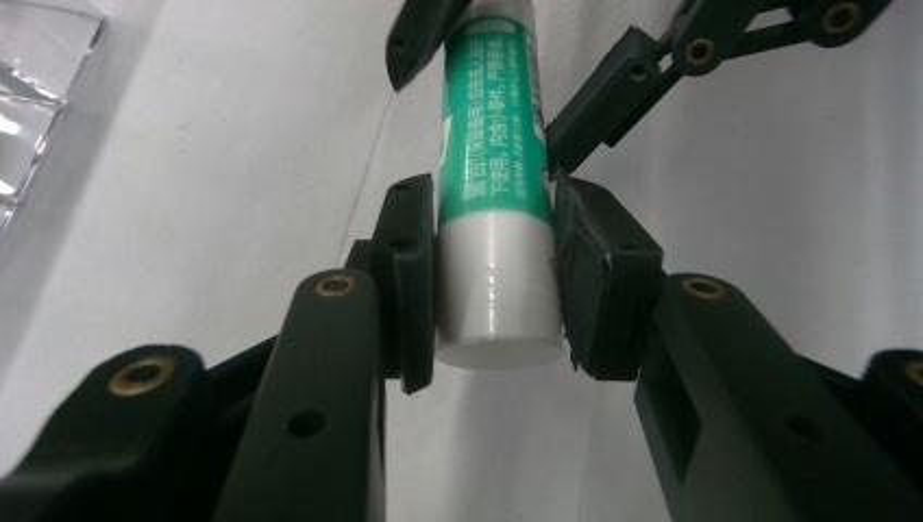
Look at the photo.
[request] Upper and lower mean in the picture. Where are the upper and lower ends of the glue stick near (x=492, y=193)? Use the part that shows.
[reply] (x=485, y=0) and (x=499, y=368)
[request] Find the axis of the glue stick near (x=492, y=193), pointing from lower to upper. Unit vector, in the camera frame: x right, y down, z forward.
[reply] [-0.01, -0.94, 0.35]
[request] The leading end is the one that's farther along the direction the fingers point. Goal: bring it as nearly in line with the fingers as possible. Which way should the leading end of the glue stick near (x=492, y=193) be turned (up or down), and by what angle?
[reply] turn it down by 52°
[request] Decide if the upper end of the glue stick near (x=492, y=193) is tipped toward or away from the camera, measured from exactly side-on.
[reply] away from the camera
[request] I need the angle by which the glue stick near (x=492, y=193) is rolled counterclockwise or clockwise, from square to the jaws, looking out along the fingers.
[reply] counterclockwise by 1°
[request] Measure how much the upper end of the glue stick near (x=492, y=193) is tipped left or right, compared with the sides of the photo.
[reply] left by 2°
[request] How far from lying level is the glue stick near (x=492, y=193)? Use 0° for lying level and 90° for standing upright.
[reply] 5°
